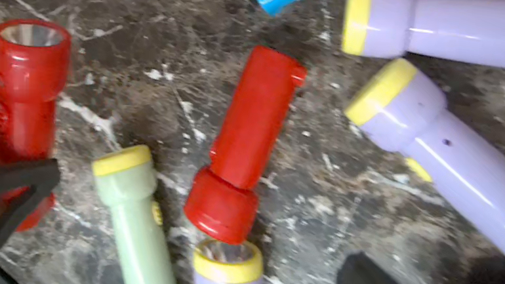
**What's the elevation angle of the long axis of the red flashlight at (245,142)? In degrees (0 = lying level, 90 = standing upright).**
5°

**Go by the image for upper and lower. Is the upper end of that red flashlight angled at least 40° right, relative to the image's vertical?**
no

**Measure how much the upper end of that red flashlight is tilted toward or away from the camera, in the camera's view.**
toward by 7°

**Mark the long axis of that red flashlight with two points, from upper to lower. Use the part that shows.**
(279,52) and (209,235)

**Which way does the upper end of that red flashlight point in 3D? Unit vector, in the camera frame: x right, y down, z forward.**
(0.39, -0.92, -0.11)

